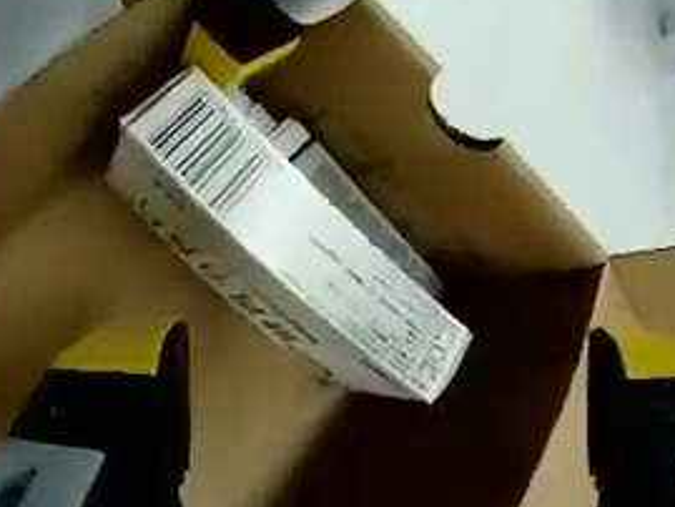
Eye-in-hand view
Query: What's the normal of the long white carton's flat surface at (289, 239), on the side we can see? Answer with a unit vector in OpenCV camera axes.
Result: x=0.50, y=-0.10, z=-0.86
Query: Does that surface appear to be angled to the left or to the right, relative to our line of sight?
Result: right
